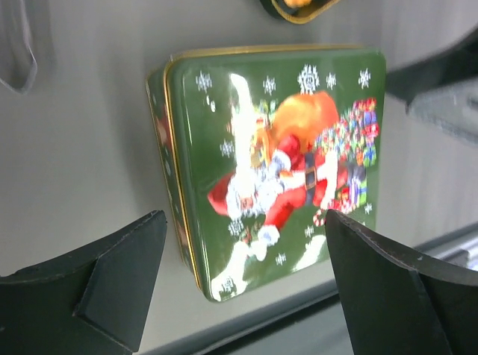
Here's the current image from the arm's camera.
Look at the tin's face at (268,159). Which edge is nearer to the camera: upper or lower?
Upper.
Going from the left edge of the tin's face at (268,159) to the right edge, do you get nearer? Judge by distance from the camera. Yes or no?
No.
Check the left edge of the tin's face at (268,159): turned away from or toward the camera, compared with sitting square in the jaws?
Toward.
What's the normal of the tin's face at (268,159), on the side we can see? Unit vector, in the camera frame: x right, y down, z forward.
[0.43, 0.23, -0.87]
